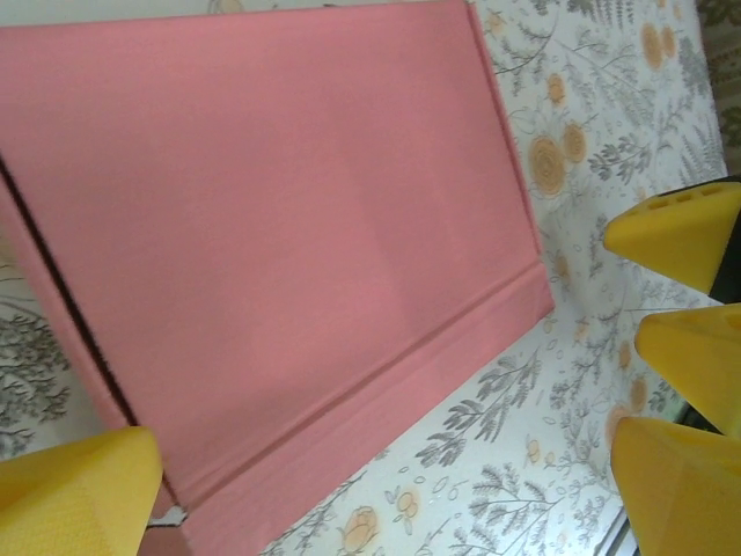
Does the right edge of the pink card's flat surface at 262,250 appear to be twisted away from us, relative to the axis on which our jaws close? yes
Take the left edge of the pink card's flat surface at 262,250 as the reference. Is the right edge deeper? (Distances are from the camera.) yes
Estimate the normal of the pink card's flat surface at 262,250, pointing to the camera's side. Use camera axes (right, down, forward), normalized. (0.59, -0.06, -0.81)
